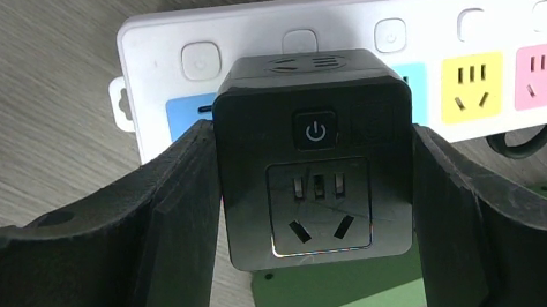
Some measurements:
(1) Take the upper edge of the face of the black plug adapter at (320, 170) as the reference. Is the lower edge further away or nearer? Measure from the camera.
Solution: further away
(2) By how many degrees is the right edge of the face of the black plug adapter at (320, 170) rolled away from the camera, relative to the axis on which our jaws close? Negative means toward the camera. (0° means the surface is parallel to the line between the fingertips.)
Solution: 5
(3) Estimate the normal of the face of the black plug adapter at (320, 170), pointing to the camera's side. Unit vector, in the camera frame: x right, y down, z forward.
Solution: (-0.01, 0.32, -0.95)
